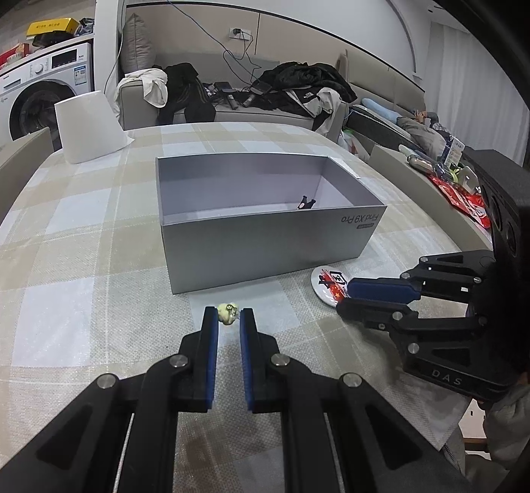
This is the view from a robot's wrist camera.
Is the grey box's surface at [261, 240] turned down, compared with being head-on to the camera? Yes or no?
yes

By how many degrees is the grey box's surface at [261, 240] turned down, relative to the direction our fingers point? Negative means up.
32

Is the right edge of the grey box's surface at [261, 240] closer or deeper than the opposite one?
deeper

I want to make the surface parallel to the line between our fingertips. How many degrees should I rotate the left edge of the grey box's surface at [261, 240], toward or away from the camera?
turn it 16 degrees away from the camera

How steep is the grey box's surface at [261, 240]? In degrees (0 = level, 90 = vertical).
90 degrees

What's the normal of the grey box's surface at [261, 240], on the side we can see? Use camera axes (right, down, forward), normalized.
(0.38, 0.68, -0.63)

